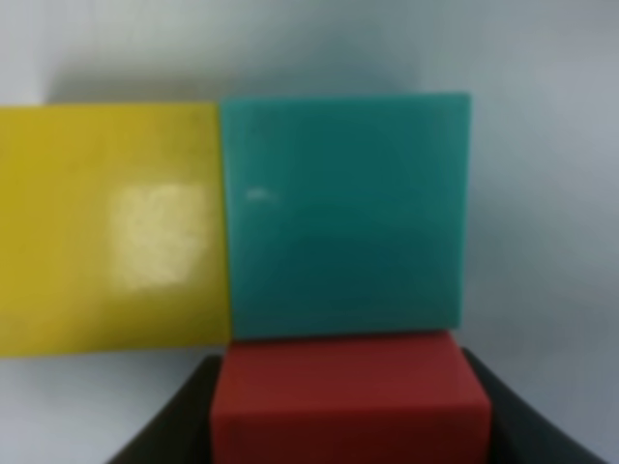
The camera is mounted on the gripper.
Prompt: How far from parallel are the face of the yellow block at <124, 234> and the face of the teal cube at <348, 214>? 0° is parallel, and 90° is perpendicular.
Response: 1 degree

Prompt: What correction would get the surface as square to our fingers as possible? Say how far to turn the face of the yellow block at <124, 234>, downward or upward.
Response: turn it 11 degrees downward

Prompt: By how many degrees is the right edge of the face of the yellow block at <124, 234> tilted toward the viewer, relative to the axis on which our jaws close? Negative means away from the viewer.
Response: -2

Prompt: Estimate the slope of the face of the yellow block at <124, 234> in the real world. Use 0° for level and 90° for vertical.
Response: 3 degrees

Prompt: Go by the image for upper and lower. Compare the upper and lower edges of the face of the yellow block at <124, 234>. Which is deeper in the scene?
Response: the lower edge

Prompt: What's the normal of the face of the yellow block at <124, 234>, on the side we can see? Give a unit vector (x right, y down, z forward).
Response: (0.07, 0.20, -0.98)

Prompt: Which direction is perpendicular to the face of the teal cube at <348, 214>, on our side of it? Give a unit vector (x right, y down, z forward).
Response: (0.06, 0.21, -0.98)

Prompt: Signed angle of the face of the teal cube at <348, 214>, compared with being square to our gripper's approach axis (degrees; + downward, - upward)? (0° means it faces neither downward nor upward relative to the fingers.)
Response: -10

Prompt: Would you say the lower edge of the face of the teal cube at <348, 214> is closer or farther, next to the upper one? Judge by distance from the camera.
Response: farther

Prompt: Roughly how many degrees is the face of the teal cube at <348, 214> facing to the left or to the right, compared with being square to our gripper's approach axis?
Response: 2 degrees to the right

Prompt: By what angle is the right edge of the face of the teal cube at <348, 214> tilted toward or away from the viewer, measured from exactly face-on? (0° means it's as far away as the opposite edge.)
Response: 7 degrees away from the viewer

